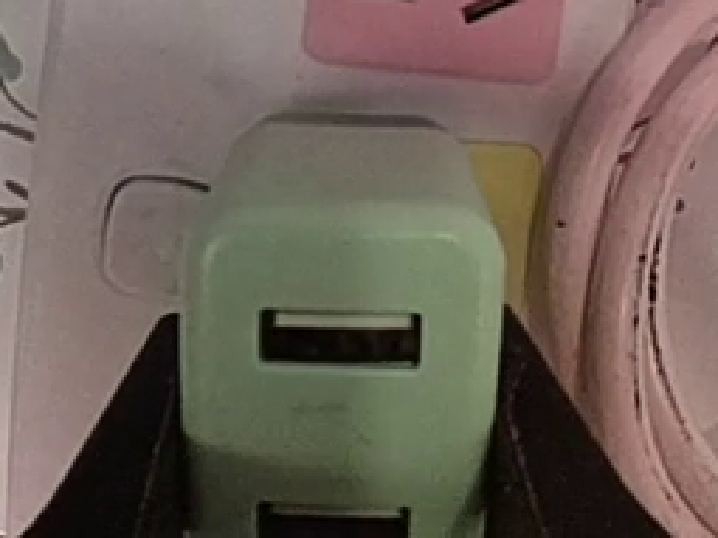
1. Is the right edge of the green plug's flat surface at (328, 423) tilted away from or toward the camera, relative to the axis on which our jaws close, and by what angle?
0 degrees.
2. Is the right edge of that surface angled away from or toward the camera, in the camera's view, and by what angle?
0 degrees.
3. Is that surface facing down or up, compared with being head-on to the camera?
Down.
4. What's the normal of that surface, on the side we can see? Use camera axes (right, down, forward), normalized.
[0.03, 0.32, -0.95]
